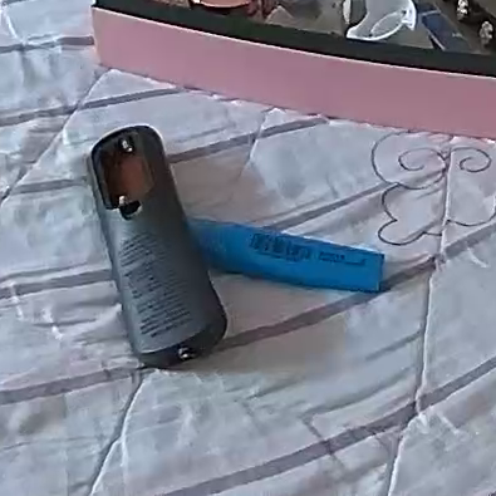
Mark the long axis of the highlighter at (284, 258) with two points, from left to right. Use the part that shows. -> (185, 235) and (384, 274)
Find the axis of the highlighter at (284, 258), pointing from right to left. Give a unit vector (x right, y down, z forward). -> x=-0.97, y=-0.22, z=0.13
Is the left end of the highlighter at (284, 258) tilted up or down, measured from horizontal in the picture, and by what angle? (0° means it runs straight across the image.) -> Up by 11 degrees
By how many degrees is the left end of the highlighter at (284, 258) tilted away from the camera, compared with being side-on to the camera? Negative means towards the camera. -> 5
